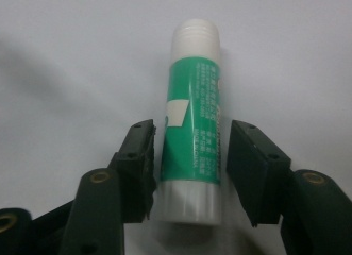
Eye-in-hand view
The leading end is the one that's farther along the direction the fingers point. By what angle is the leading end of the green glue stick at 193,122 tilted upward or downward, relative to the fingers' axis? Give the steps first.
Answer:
Ends: upper 197,19; lower 188,222
Axis, lower to upper (right, down, forward): [0.07, -0.92, 0.39]
Fingers: [-0.03, -0.31, 0.95]
Result: 49° up
